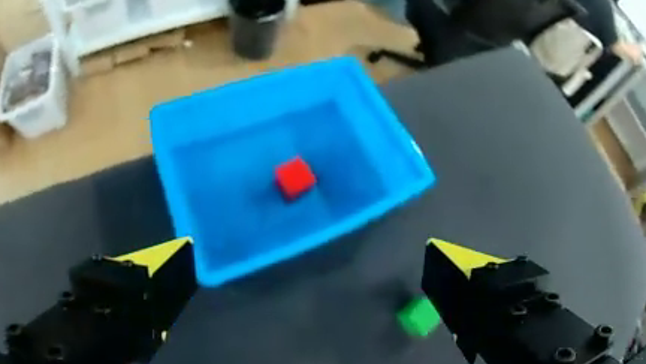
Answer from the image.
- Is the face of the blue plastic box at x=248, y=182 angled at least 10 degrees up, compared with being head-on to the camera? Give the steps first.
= Normal (right, down, forward): (0.23, -0.37, -0.90)
Result: yes
